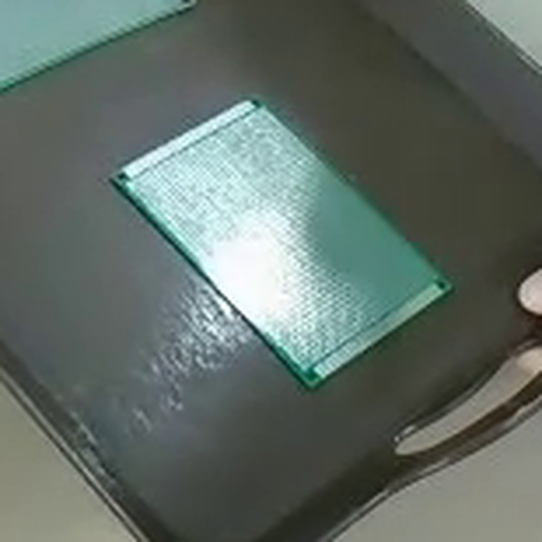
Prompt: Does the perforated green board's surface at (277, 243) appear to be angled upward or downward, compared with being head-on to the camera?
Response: upward

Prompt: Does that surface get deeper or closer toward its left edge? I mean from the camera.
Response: closer

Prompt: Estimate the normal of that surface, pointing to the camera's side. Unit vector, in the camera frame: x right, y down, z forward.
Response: [0.19, -0.58, -0.79]

